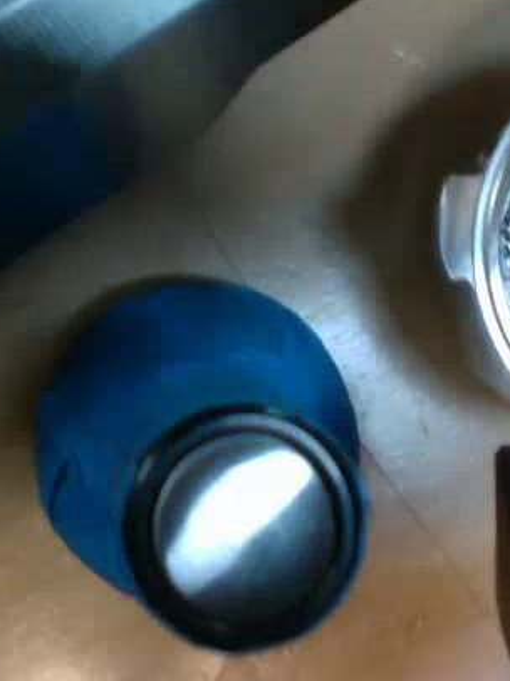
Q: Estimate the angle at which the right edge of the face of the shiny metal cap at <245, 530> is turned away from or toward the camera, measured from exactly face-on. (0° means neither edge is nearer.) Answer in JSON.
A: {"direction": "away", "degrees": 8}
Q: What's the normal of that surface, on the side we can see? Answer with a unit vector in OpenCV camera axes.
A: x=0.14, y=0.02, z=-0.99
